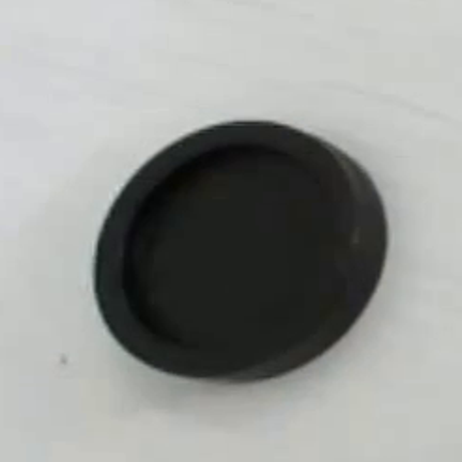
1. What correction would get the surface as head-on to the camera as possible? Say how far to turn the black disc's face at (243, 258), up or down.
Turn it 15° down.
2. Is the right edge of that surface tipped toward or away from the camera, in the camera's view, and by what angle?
33° toward.
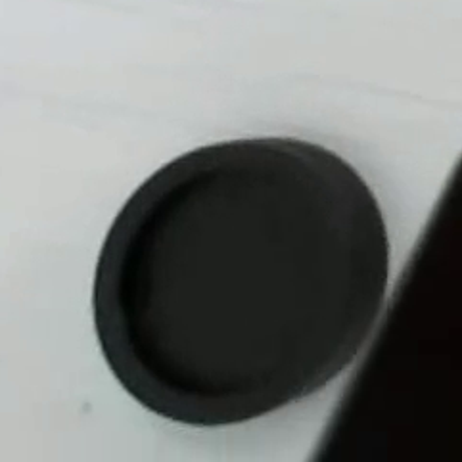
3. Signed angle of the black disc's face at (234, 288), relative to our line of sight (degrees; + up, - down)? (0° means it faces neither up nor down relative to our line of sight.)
-7
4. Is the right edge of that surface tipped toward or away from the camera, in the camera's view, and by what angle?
34° toward.
